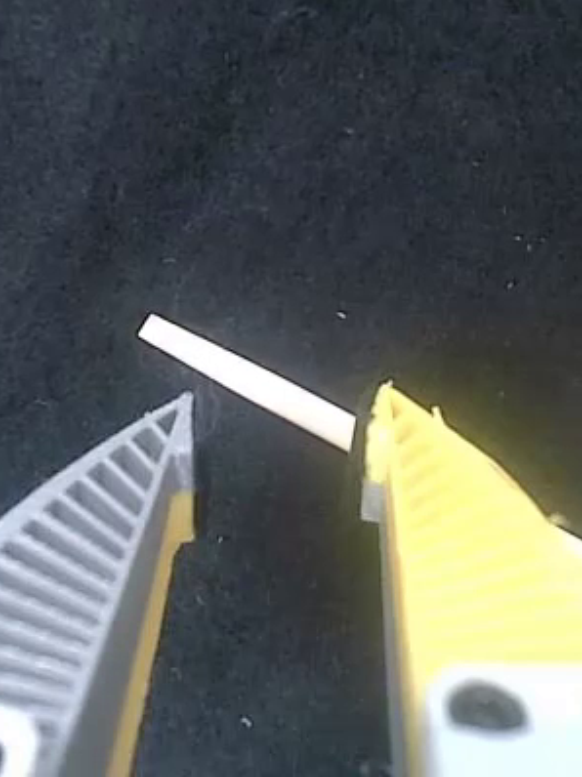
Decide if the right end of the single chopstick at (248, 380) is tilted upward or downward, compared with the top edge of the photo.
Down.
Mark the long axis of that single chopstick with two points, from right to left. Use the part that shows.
(355, 436) and (141, 325)
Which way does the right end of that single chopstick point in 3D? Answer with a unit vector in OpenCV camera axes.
x=0.89, y=0.46, z=0.03
